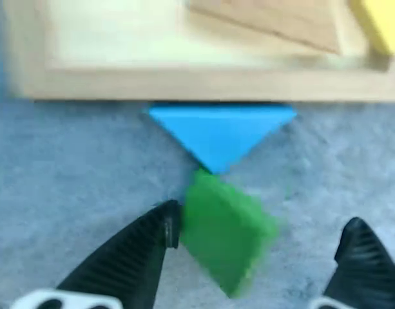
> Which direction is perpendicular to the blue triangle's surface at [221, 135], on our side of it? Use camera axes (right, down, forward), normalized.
[0.09, 0.53, -0.85]
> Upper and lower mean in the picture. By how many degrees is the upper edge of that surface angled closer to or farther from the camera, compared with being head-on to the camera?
closer by 28°
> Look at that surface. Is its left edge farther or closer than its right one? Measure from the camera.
closer
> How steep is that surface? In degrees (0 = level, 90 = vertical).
2°
